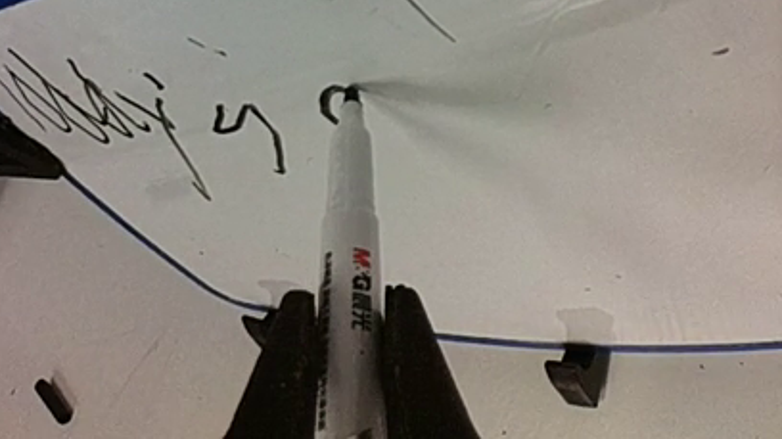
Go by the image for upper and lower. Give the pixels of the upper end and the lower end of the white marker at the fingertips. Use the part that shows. (353, 89) and (348, 438)
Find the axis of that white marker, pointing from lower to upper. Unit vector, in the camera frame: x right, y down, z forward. [-0.04, -0.69, 0.72]
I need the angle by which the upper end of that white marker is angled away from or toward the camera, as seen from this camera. Away by 46 deg.
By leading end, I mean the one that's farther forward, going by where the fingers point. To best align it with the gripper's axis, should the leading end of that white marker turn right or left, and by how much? Turn it left by 1 deg.
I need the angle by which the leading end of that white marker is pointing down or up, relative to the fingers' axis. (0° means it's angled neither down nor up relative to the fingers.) Down by 3 deg.
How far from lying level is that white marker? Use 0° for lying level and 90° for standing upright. 23 deg.
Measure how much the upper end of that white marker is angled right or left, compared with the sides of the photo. Right by 1 deg.
